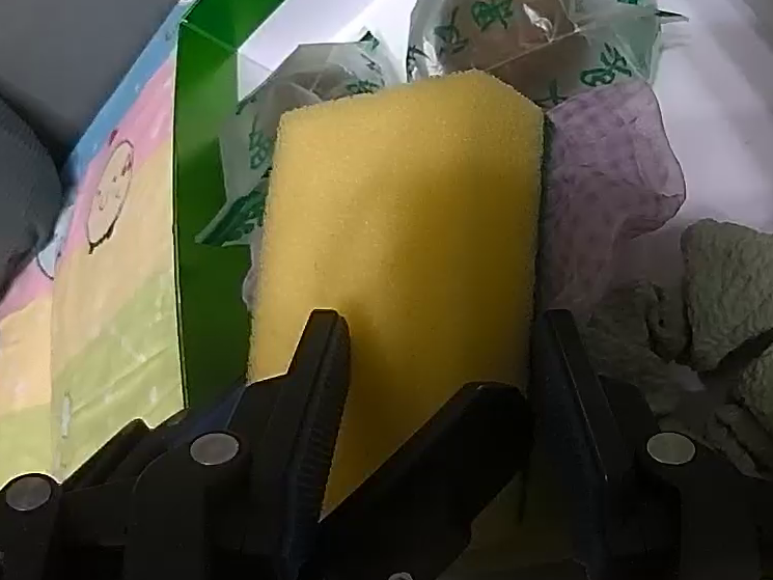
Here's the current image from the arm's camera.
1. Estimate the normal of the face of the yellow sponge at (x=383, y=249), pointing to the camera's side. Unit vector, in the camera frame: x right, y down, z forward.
[-0.66, -0.08, -0.75]
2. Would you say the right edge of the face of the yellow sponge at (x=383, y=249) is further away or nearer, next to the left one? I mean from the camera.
Nearer.
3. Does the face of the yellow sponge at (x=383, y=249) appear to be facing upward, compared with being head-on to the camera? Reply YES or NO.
YES
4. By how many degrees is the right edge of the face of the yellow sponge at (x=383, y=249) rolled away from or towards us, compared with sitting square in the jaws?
Towards by 37 deg.
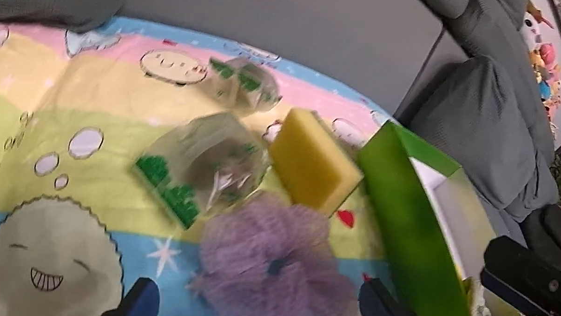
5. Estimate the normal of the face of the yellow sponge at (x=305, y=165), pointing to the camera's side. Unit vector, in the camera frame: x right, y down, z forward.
[-0.78, 0.01, -0.63]
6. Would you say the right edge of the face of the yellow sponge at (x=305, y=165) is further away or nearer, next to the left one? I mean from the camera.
Nearer.
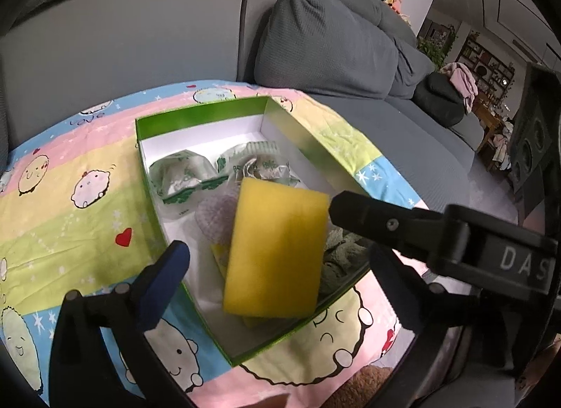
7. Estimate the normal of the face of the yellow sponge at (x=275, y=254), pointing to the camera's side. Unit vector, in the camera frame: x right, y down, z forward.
[0.26, -0.15, -0.95]
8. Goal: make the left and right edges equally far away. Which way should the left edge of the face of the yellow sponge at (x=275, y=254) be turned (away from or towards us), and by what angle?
Turn it away from us by 14 deg.
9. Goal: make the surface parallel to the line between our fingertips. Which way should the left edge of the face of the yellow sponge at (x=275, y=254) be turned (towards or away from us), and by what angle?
Turn it away from us by 15 deg.
